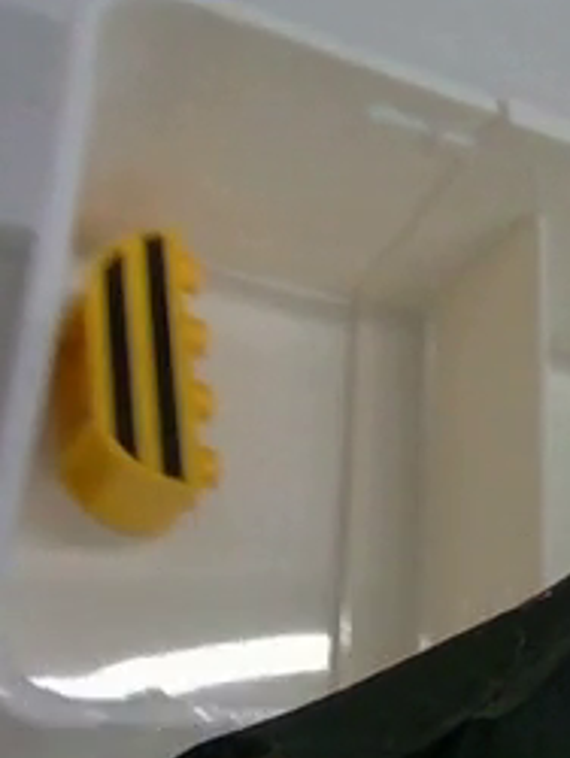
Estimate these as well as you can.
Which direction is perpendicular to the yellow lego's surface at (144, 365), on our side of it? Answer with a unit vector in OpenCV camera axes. x=0.28, y=-0.38, z=-0.88
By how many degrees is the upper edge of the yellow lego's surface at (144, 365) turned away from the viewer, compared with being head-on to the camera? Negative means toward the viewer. 23
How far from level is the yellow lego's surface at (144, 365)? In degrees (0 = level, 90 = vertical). 3 deg
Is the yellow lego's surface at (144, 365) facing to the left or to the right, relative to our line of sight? Right
